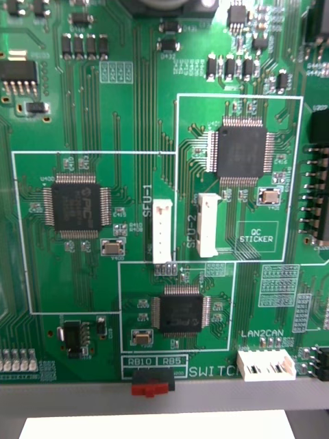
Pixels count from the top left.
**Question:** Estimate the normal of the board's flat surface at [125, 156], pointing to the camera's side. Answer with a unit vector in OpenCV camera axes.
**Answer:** (0.06, 0.23, -0.97)

